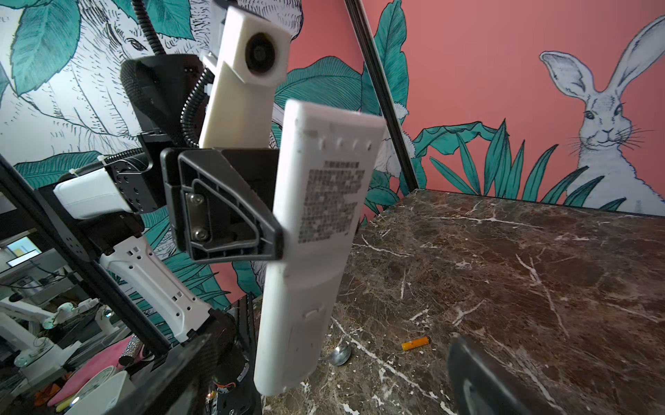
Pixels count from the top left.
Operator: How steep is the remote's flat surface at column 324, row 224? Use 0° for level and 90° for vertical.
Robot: 67°.
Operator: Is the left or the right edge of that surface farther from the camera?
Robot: The right edge.
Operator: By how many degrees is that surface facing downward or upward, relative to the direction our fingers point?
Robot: Downward by 6°.
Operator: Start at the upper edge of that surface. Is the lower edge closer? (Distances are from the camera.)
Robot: No.
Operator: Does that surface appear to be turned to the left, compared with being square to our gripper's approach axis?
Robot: No.
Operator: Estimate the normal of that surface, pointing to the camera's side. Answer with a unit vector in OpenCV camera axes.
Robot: (0.55, 0.44, -0.71)
